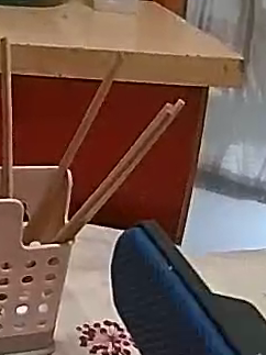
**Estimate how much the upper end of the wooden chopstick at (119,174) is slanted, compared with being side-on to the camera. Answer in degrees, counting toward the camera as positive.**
29

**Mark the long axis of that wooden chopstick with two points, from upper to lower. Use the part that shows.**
(179,100) and (55,246)

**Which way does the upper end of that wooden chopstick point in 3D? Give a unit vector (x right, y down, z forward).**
(0.58, -0.66, -0.47)

